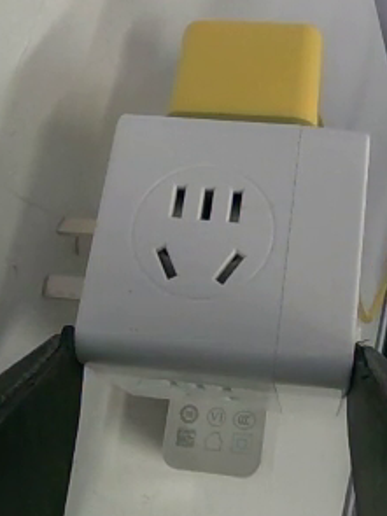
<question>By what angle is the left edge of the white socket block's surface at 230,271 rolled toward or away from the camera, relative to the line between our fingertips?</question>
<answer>Away by 1°</answer>
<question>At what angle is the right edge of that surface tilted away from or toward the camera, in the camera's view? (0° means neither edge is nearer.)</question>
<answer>Toward by 3°</answer>
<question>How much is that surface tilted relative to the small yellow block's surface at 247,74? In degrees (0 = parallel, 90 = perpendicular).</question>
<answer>2°</answer>
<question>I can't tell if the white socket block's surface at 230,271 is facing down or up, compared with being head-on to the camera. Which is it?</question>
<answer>Up</answer>
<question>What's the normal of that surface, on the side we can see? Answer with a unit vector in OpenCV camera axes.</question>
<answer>[-0.10, -0.37, -0.92]</answer>
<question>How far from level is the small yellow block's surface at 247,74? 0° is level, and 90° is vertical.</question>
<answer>69°</answer>
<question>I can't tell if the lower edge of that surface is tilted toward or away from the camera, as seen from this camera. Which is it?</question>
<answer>Toward</answer>
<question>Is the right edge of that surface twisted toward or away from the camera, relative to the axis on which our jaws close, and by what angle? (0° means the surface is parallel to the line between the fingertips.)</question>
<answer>Toward by 2°</answer>
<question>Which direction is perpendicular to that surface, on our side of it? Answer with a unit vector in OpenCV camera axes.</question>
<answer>[-0.11, -0.39, -0.91]</answer>
